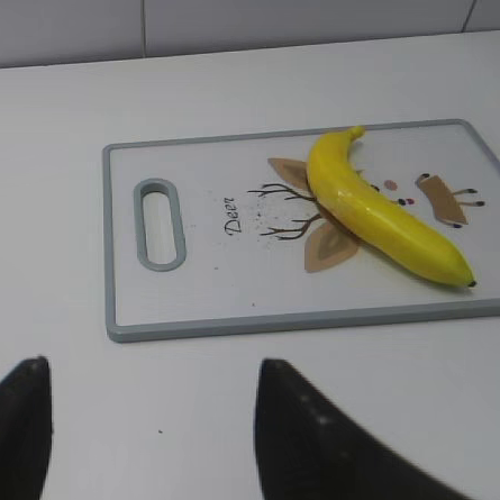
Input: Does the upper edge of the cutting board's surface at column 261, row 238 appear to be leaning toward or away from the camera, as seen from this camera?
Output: away
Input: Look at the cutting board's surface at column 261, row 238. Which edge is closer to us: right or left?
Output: left
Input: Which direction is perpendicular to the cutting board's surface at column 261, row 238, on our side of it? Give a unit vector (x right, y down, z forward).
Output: x=0.10, y=-0.67, z=-0.74
